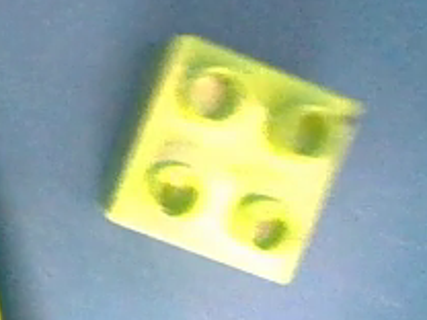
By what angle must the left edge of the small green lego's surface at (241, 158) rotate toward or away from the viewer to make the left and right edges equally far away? Turn it away from the viewer by 18 degrees
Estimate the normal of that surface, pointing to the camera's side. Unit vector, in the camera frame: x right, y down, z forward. [0.27, 0.05, -0.96]
